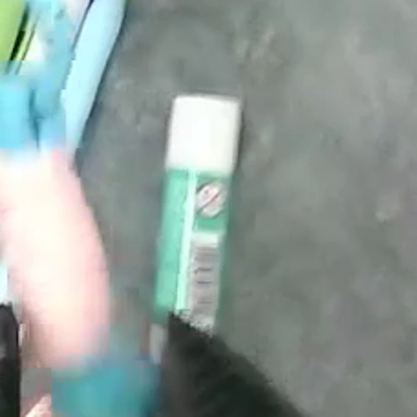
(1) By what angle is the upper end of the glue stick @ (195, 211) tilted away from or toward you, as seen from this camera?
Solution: Away from me by 2 deg
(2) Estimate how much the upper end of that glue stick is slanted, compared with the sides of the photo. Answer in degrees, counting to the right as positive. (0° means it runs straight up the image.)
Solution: 5
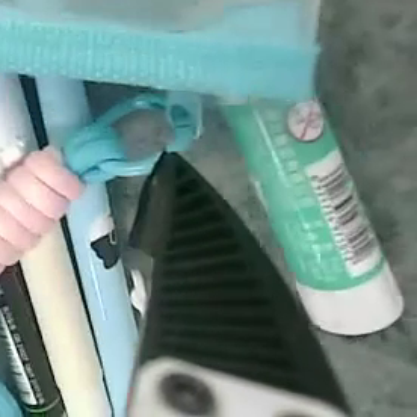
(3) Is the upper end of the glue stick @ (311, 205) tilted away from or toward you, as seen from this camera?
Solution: Toward me
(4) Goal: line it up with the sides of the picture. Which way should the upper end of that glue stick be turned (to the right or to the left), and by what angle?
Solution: Turn it to the right by 21 deg
